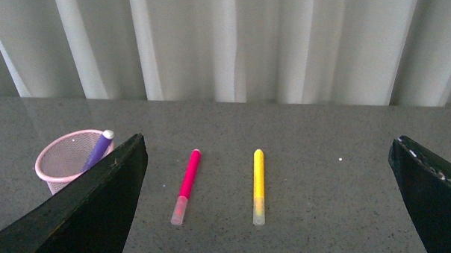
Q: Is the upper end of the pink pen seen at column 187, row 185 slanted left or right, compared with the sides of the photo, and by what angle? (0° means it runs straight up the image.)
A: 17° right
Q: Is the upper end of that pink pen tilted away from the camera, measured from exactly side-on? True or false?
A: true
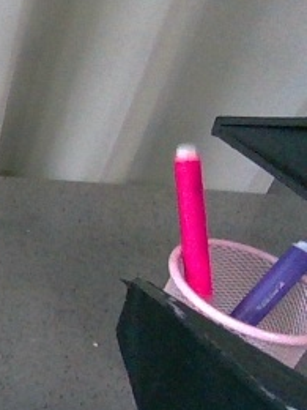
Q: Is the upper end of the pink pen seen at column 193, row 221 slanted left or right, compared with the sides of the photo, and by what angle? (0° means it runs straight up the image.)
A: 5° left
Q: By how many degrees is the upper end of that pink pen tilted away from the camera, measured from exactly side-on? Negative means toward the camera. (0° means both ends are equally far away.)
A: -30
